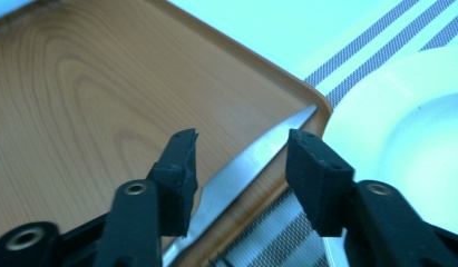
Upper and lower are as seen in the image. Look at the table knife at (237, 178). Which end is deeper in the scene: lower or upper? upper
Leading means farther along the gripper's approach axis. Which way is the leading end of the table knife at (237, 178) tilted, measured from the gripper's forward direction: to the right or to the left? right
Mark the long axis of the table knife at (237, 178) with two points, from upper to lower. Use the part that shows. (308, 99) and (161, 262)
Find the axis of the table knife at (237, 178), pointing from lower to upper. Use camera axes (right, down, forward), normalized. x=0.66, y=-0.66, z=0.34
